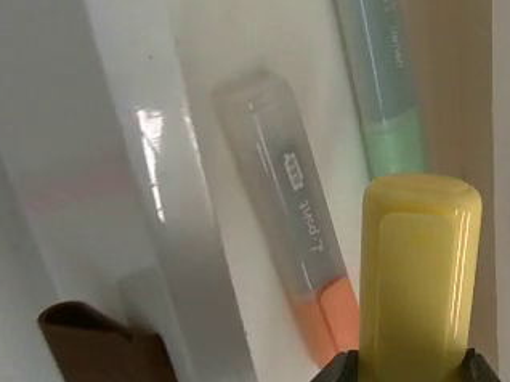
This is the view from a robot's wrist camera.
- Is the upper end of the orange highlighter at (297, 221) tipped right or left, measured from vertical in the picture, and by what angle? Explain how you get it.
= Ends: upper (250, 75); lower (342, 358)
Result: 18 degrees left
